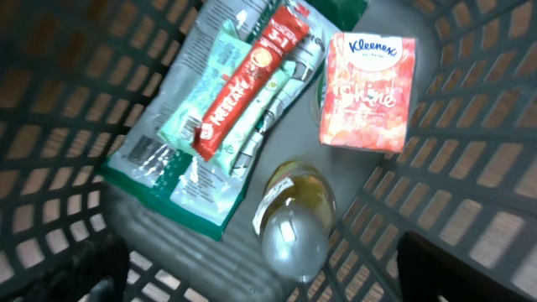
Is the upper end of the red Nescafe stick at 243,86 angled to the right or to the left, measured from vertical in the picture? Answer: Right.
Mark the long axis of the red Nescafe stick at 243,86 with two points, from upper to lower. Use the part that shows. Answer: 296,15 and 194,152
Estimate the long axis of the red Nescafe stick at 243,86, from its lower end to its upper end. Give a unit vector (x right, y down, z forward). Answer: [0.60, -0.80, -0.01]
